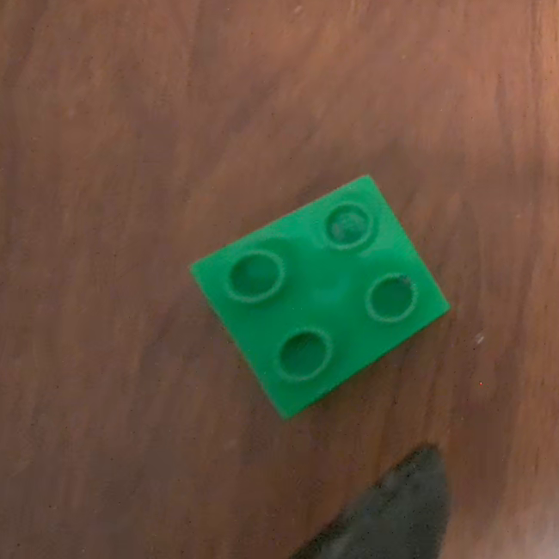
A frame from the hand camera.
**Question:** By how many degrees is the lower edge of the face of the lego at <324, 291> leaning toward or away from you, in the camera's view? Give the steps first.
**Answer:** Normal (right, down, forward): x=-0.20, y=-0.10, z=-0.97
Result: 4° toward

